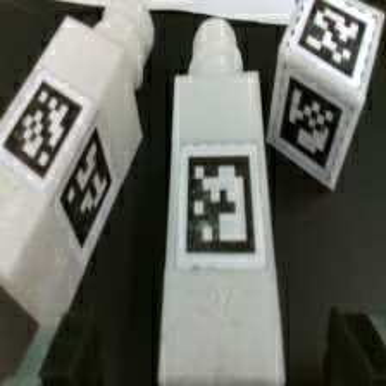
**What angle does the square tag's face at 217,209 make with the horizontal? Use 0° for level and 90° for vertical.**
1°

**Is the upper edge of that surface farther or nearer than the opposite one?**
farther

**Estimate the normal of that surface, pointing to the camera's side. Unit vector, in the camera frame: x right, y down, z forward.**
(-0.07, -0.55, -0.83)

